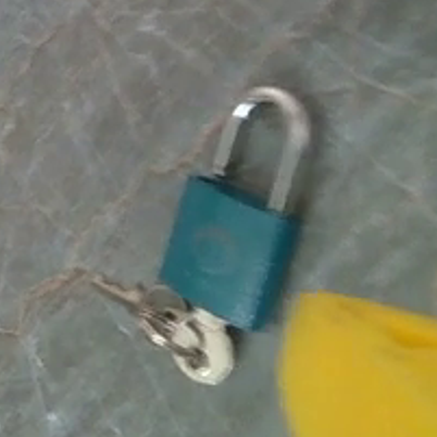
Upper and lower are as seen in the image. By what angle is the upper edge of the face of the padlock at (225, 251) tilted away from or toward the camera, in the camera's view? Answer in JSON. {"direction": "toward", "degrees": 7}
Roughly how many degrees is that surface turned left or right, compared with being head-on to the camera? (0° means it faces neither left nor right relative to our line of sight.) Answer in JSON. {"direction": "left", "degrees": 29}
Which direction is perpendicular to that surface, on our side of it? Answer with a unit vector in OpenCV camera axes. (-0.48, 0.08, -0.87)
